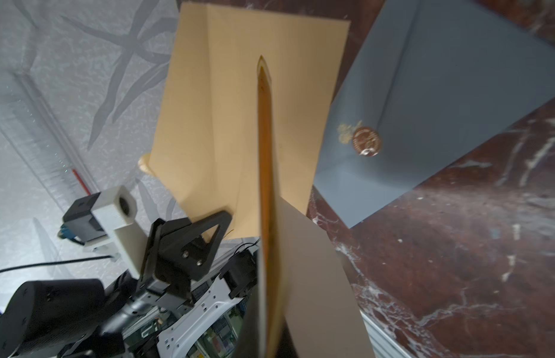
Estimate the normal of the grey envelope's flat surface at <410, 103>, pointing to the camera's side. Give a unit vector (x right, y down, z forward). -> [-0.76, 0.43, -0.48]
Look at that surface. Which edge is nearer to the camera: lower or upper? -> Upper.
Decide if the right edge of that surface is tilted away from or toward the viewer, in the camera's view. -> Toward.
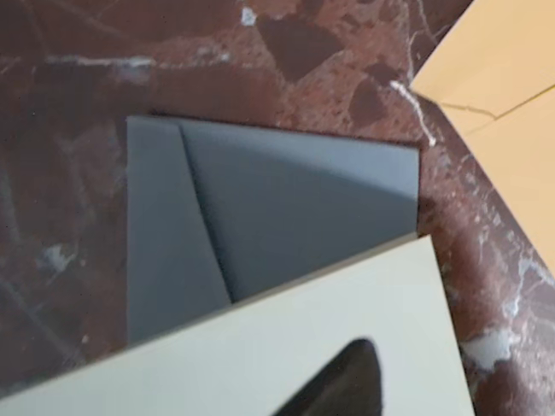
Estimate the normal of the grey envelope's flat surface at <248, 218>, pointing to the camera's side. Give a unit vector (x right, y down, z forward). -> [-0.53, 0.31, -0.79]
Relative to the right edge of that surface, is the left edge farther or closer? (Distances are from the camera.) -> Farther.
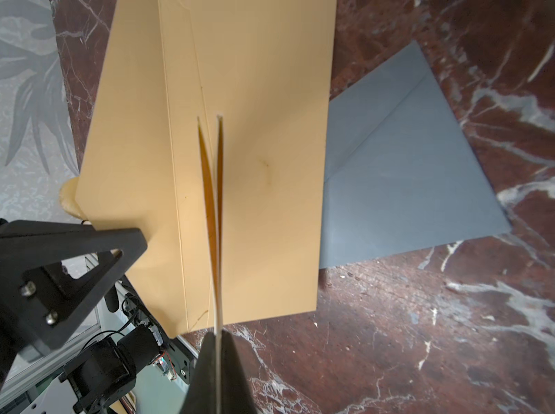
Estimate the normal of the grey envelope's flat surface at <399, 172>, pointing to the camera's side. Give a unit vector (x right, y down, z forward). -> [-0.42, 0.28, -0.86]
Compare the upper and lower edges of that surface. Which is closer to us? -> Upper.
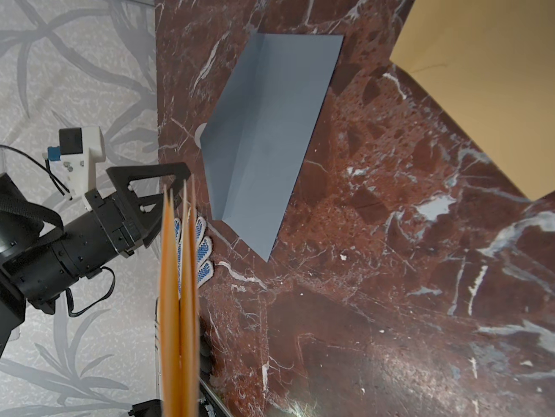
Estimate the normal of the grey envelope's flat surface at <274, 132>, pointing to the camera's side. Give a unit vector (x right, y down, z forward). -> [-0.73, 0.03, -0.69]
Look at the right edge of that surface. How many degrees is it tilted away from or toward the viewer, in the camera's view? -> 48 deg toward.
